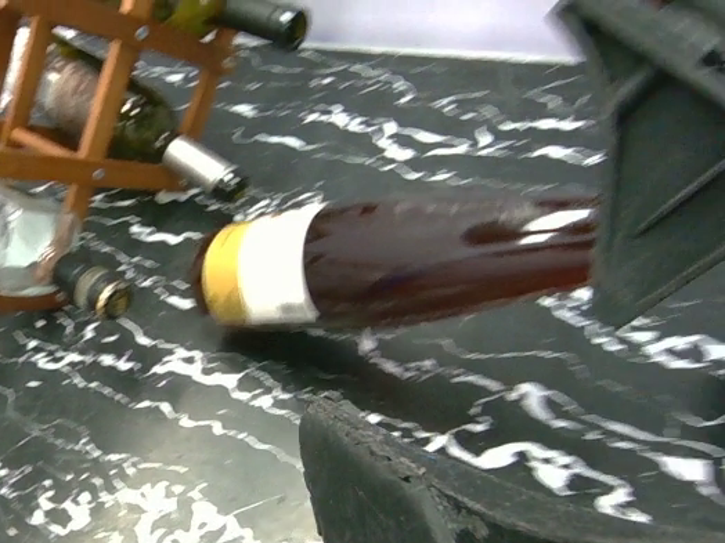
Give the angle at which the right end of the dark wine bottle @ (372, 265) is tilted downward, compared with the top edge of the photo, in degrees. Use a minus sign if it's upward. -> -5
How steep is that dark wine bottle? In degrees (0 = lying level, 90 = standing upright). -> 18 degrees
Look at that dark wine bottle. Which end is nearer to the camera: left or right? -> The right end
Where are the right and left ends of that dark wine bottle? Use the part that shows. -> (597, 246) and (191, 281)
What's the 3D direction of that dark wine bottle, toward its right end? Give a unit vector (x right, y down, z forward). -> [0.94, -0.06, -0.33]
